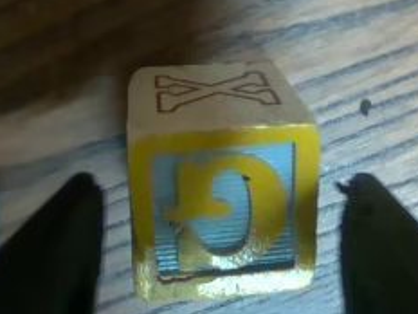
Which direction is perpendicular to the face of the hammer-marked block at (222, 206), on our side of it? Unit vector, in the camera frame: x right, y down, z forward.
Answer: x=0.09, y=0.35, z=-0.93
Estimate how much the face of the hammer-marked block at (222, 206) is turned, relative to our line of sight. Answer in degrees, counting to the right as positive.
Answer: 7
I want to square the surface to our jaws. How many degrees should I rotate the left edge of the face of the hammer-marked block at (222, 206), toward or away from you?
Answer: Turn it 5° away from me
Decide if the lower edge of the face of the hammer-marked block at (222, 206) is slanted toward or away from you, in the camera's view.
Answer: Away
